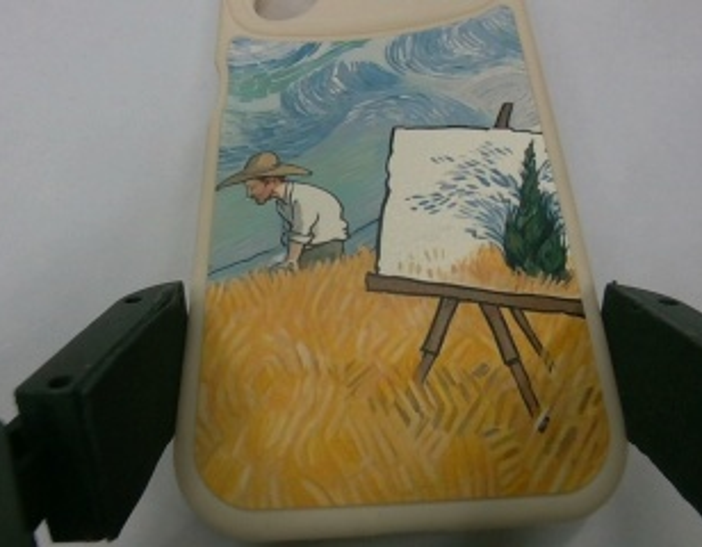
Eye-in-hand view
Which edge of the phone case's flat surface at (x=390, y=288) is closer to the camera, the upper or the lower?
lower
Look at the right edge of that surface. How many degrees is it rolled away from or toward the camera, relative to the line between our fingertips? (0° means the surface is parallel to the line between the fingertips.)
toward by 3°
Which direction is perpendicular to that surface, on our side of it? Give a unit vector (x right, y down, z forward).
(-0.04, -0.40, -0.92)
